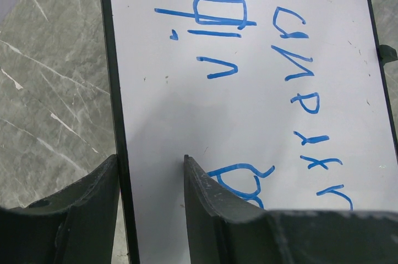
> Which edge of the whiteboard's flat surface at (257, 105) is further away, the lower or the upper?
upper
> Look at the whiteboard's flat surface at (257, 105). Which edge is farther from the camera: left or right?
right
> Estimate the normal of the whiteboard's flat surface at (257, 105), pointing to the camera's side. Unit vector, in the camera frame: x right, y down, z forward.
(0.47, -0.12, -0.87)
